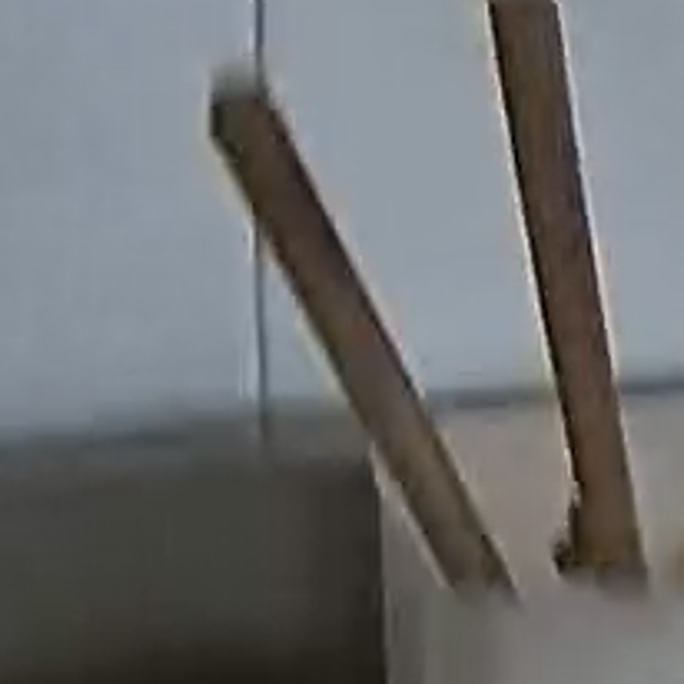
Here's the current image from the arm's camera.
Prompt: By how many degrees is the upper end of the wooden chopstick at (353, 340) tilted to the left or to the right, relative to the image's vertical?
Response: Left by 27 degrees.

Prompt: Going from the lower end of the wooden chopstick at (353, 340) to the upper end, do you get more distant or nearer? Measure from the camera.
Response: Nearer.

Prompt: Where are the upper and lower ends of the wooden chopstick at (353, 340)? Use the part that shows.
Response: (226, 81) and (488, 597)

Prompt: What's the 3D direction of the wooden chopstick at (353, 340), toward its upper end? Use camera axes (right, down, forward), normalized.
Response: [-0.37, -0.68, -0.63]

